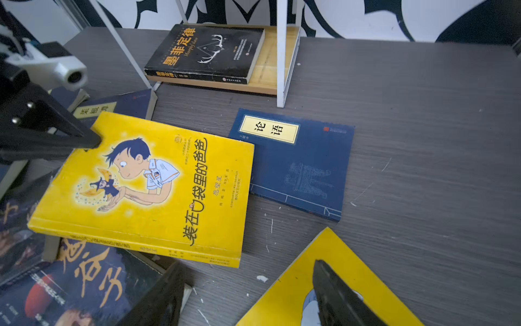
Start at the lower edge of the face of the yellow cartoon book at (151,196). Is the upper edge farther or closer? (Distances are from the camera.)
Farther
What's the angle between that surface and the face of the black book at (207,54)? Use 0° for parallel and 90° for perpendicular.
15°
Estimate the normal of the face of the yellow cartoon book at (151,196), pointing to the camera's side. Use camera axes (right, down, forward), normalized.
[0.19, -0.48, -0.85]
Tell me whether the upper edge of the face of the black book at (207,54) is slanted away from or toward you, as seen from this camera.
Away from me
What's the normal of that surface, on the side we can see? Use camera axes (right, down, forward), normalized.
[-0.06, -0.48, -0.87]
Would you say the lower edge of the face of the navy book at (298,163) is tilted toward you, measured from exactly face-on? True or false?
True
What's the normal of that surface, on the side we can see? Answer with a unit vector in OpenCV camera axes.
[-0.11, -0.44, -0.89]
